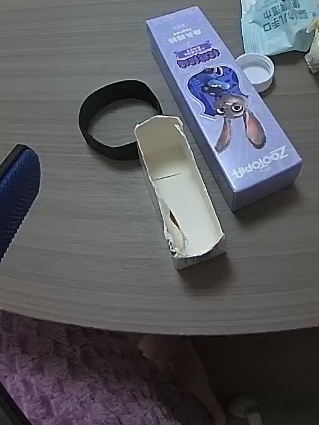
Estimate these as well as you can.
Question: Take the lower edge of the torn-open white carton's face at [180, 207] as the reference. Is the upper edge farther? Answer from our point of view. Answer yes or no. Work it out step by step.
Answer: Normal (right, down, forward): [-0.13, -0.31, -0.94]
Result: Yes

